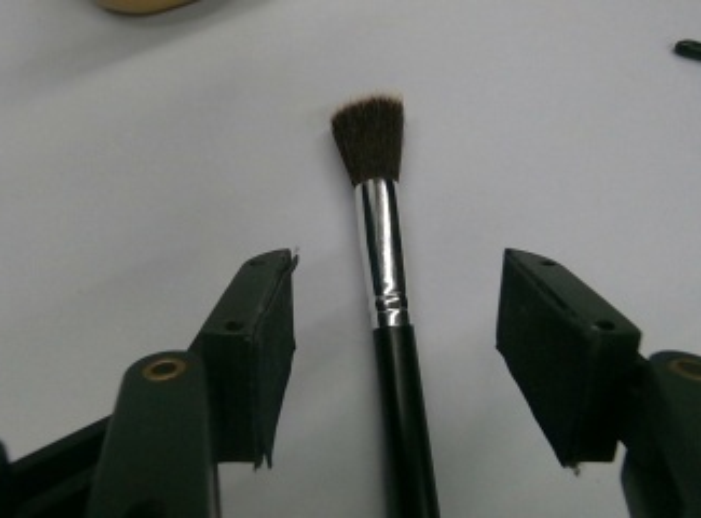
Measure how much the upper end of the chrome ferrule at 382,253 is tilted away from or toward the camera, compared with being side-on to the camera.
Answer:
Away by 21°
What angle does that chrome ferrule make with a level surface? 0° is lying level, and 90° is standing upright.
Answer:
1°
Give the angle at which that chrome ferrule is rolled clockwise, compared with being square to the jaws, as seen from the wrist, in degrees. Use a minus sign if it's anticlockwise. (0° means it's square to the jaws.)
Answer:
-6
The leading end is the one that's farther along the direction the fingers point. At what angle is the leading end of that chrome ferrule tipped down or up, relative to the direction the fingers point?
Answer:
Up by 52°
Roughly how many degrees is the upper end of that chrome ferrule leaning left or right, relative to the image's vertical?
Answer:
Left by 7°
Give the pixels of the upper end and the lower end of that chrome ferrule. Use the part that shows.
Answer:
373,179 and 391,326
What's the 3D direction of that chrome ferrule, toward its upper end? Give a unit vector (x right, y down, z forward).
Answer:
[-0.09, -0.94, 0.34]
